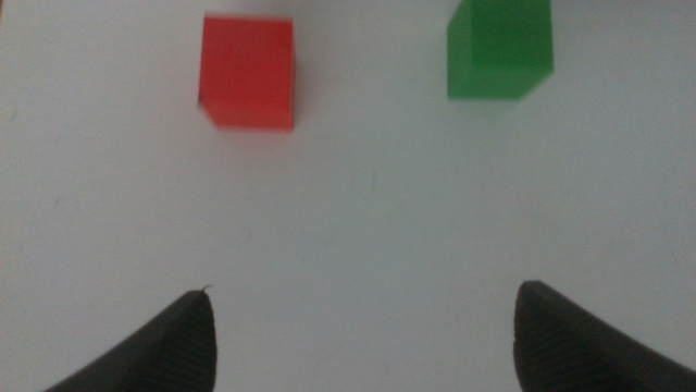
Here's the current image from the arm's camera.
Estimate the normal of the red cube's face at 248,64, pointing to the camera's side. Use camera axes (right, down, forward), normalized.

[0.10, -0.06, -0.99]

